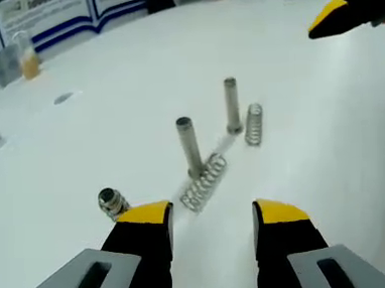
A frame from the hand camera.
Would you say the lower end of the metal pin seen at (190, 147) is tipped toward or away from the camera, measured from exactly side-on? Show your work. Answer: Ends: lower (199, 177); upper (182, 116)
Axis, upper to lower (right, down, forward): x=0.18, y=0.72, z=0.67
Result: away
